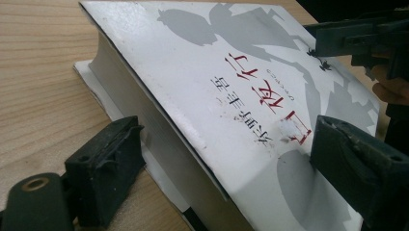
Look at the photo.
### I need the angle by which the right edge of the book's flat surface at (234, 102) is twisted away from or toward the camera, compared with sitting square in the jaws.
Away by 28°.

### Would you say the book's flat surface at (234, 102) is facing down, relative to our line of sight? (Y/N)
N

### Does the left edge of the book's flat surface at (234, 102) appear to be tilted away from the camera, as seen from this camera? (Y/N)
N

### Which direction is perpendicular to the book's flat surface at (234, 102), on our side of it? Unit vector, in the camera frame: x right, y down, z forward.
x=0.47, y=-0.49, z=-0.73

